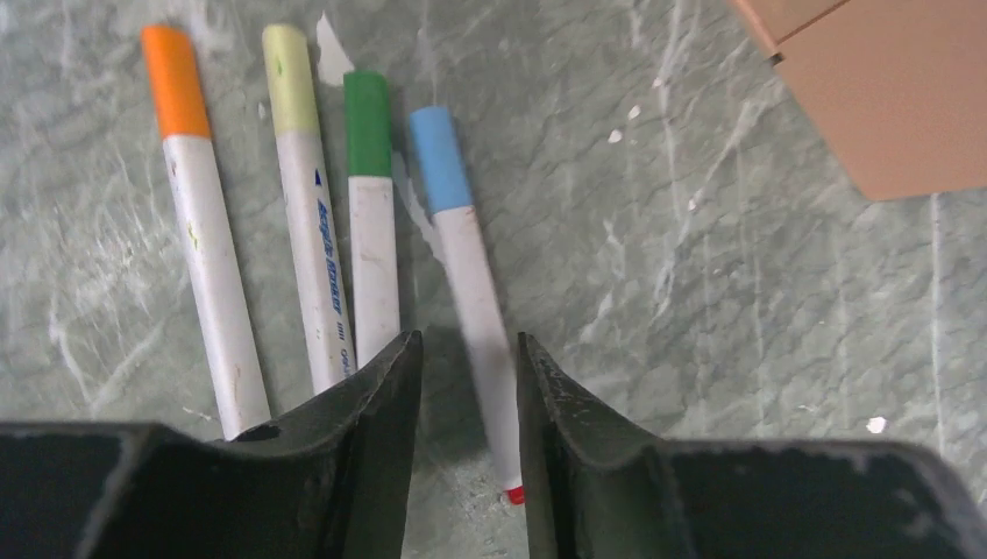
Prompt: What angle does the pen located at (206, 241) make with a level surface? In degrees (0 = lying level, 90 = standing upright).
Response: 0°.

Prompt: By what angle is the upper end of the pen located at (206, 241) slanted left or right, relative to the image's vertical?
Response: 13° left.

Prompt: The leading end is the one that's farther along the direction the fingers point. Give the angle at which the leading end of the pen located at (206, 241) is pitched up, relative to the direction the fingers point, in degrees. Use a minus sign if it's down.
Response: 43

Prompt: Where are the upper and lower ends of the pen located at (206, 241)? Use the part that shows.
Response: (158, 25) and (251, 432)

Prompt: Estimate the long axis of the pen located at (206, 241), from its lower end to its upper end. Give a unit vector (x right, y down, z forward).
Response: [-0.19, -0.98, -0.06]

